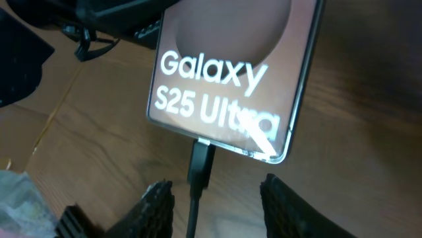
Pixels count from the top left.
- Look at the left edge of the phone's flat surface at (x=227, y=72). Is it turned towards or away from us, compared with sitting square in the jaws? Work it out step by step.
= Normal (right, down, forward): (-0.44, -0.05, -0.90)
Line between the fingertips: (1.00, 0.01, 0.00)
Result: away from us
